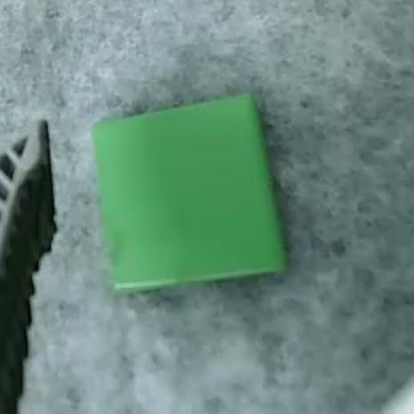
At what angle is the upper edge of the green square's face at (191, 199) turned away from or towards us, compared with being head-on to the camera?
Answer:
Away from us by 1°
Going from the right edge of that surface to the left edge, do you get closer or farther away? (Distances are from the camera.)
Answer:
Farther away
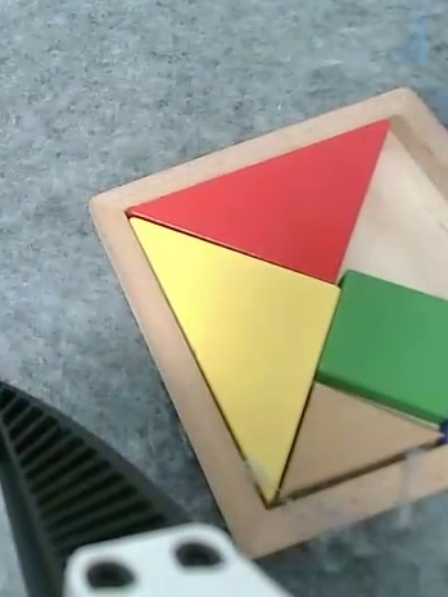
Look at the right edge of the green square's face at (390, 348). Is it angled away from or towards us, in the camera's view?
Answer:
Away from us
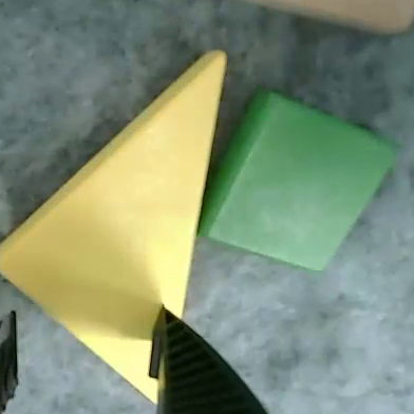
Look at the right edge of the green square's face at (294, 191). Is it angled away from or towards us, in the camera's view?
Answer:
Away from us
